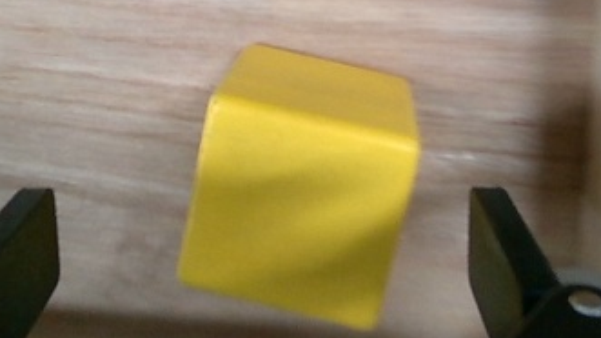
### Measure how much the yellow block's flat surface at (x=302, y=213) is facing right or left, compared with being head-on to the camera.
Left by 5 degrees

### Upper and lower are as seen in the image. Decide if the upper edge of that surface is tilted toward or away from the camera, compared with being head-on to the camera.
Toward the camera

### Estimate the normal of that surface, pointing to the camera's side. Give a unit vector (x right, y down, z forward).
[-0.08, 0.44, -0.89]

